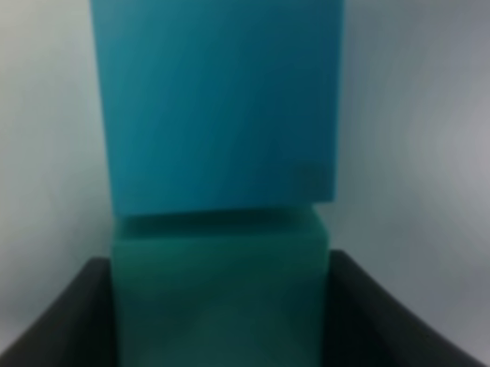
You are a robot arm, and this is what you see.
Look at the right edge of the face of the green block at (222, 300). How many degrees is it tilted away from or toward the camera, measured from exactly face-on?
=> away by 6°
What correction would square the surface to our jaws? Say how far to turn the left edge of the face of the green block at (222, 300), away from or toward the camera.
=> turn it away from the camera by 2°
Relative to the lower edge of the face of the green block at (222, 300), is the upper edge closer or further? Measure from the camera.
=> closer
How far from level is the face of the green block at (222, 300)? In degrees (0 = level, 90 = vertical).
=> 4°
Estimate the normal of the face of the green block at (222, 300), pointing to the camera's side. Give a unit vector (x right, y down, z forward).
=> (0.13, 0.35, -0.93)
